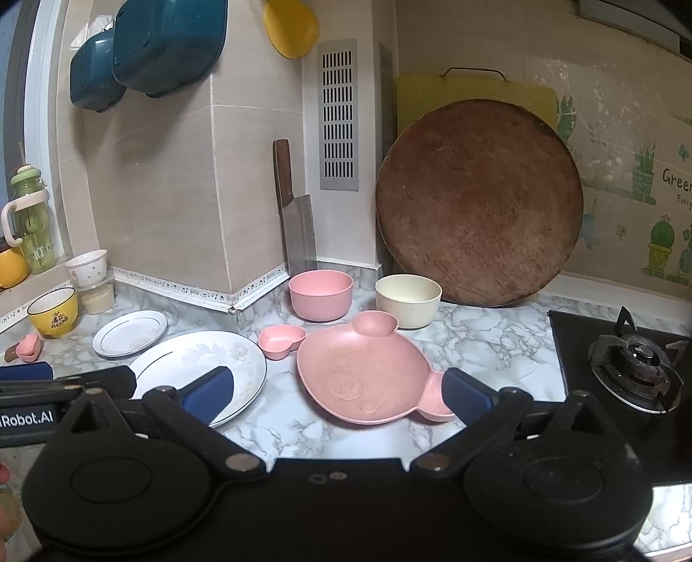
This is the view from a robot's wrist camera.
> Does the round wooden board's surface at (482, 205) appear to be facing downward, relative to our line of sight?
yes
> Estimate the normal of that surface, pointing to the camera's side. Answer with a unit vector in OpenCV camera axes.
x=-0.29, y=0.43, z=-0.86
